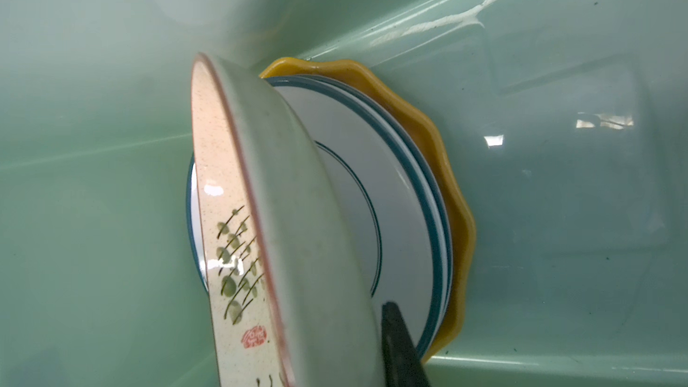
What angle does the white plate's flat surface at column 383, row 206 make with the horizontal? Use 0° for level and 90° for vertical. 1°
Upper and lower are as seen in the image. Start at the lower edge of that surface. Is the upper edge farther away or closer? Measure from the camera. closer
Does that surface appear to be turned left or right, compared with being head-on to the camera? left
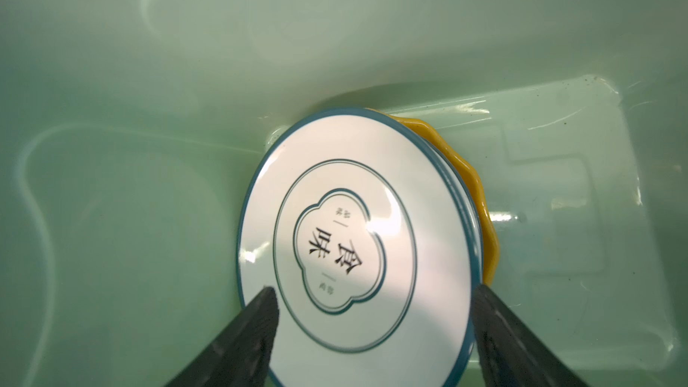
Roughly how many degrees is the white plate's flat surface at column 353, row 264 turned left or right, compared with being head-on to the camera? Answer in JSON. {"direction": "left", "degrees": 28}
